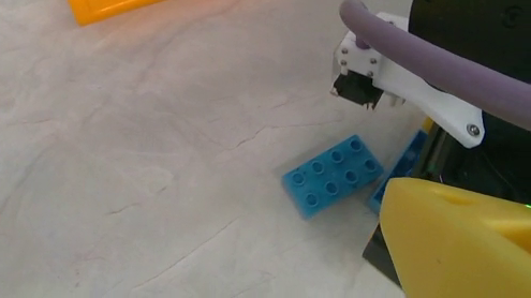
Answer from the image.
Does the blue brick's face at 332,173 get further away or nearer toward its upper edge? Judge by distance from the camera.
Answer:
Further away.
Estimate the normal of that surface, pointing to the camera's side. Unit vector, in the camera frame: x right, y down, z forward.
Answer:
(0.04, -0.27, -0.96)
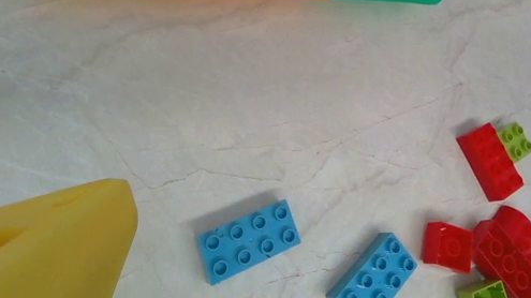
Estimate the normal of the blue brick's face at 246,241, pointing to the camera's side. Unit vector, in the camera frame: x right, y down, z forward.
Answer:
(0.23, -0.20, -0.95)
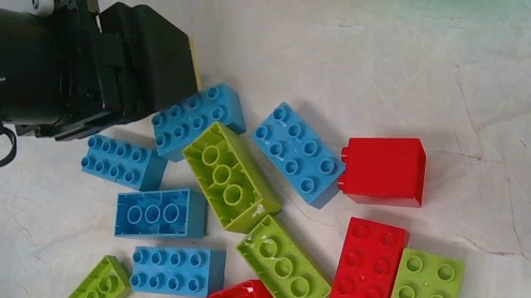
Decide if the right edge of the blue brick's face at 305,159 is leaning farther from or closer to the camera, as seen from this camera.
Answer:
Closer to the camera.
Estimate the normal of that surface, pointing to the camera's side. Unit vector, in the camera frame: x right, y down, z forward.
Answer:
(-0.44, -0.29, -0.85)
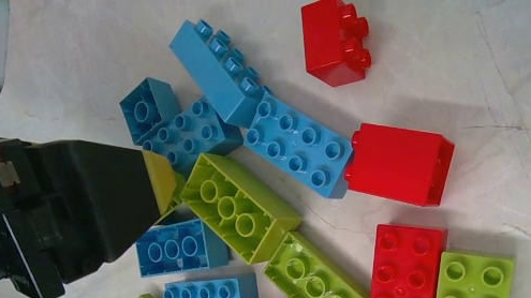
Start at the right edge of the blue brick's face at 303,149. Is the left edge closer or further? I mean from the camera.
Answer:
Further.
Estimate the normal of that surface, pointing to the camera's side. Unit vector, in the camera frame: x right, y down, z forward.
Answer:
(-0.56, -0.12, -0.82)
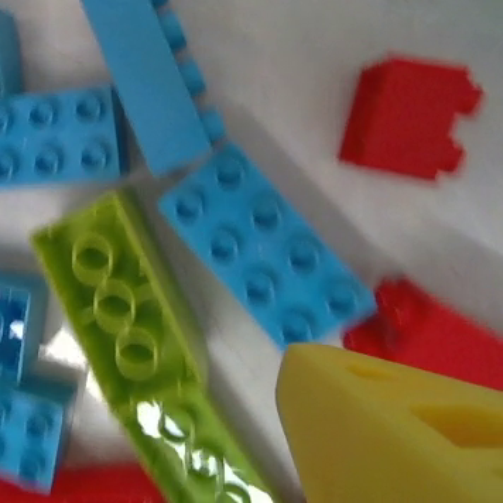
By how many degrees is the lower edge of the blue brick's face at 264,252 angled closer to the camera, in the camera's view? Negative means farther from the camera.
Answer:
-12
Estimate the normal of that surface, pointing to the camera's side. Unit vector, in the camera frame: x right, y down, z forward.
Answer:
(0.05, 0.20, -0.98)
